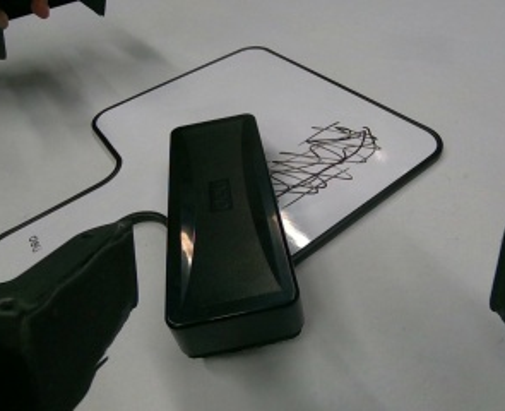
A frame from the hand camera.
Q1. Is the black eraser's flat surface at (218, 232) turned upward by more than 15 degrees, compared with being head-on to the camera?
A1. yes

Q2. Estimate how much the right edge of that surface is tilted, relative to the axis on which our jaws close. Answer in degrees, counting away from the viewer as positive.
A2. -7

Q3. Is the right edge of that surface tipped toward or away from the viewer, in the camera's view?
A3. toward the viewer

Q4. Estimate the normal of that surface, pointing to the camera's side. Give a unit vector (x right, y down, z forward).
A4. [-0.16, -0.67, -0.72]

